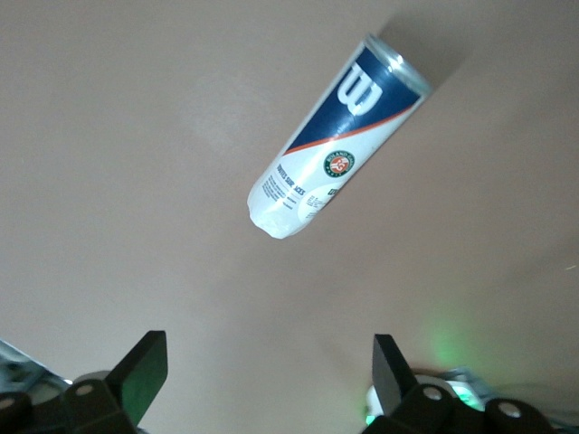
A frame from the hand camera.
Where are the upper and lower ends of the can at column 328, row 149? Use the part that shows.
column 406, row 60 and column 259, row 228
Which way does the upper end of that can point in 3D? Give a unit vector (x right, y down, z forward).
(0.58, -0.63, -0.52)
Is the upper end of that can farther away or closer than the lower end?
closer
